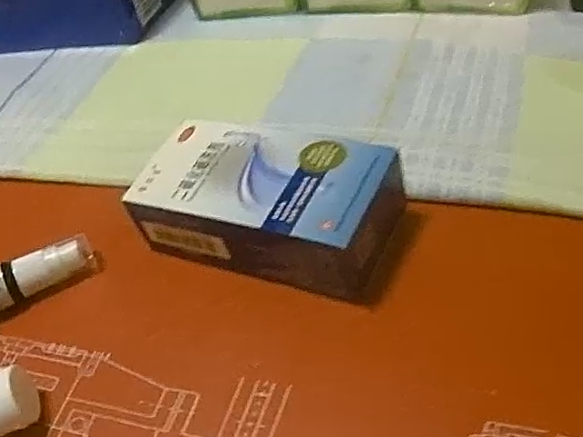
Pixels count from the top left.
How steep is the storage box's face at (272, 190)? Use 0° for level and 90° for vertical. 3°
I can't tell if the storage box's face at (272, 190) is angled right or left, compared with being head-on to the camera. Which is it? left
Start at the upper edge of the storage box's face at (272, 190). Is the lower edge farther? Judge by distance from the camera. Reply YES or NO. NO
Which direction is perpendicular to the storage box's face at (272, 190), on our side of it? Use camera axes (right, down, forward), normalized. [-0.21, -0.67, -0.71]
